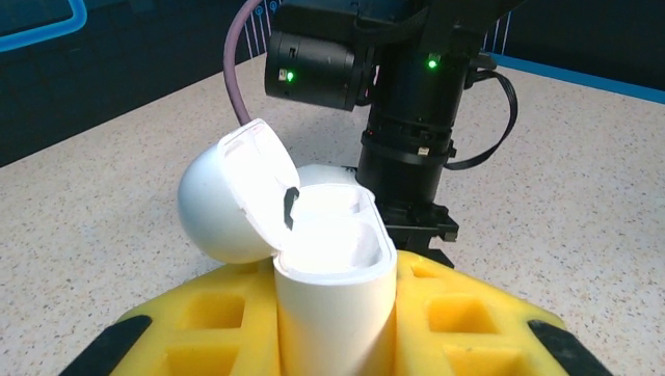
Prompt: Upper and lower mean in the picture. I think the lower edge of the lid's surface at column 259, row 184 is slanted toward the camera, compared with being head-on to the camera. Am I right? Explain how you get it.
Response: Normal (right, down, forward): [0.86, -0.47, -0.20]
Result: Yes

